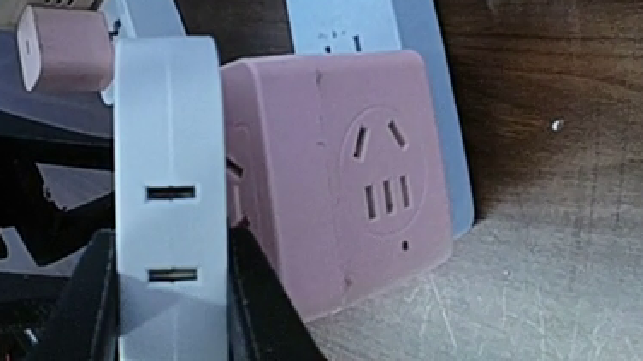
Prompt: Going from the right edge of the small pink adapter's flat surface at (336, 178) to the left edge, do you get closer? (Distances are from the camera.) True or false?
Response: true

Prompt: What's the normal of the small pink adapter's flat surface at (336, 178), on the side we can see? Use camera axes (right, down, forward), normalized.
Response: x=0.68, y=-0.04, z=-0.73

